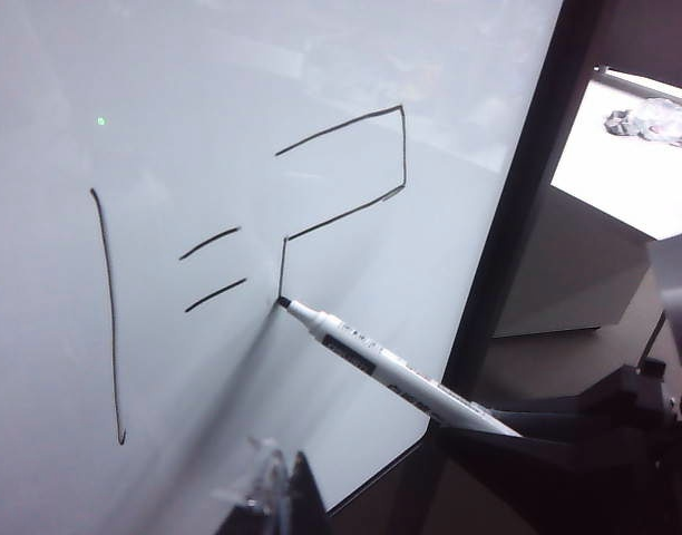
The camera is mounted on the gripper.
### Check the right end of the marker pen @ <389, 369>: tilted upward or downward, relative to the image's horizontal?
down

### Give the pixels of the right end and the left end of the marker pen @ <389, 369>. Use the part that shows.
<512, 448> and <278, 298>

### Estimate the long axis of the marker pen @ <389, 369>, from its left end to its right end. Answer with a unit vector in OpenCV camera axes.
(0.84, 0.51, -0.19)

